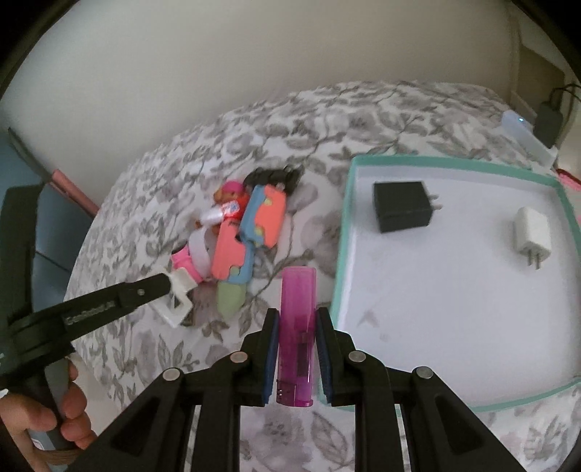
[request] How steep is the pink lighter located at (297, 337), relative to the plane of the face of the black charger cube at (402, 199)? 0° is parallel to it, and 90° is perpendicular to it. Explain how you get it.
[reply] Ends: upper (300, 266); lower (293, 406)
Axis, lower to upper (right, down, forward): [0.05, -0.90, 0.43]
Other normal: [-0.25, -0.50, -0.83]
Result: 5°
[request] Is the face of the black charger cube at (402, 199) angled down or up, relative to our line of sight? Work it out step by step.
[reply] Normal (right, down, forward): [-0.25, -0.50, -0.83]
Result: Up
